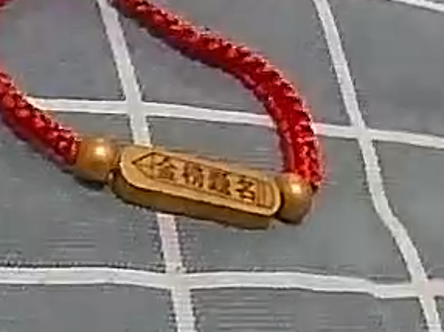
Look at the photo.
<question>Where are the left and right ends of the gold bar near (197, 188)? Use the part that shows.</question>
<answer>(113, 171) and (280, 206)</answer>
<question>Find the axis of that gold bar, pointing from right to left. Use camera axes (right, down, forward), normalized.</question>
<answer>[-0.91, -0.18, -0.36]</answer>
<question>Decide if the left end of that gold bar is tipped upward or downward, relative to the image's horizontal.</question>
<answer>up</answer>
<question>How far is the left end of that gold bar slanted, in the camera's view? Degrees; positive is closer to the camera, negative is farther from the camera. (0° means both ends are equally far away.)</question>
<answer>20</answer>
